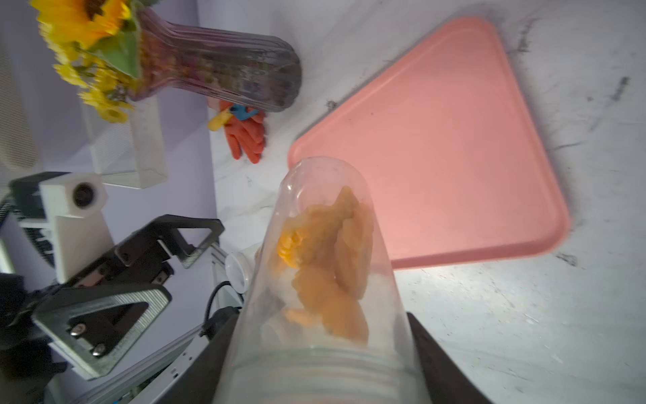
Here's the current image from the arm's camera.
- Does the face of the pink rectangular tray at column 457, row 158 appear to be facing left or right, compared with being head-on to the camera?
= Left.
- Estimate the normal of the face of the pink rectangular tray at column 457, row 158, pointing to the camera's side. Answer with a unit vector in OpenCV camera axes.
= (-0.64, 0.22, -0.74)
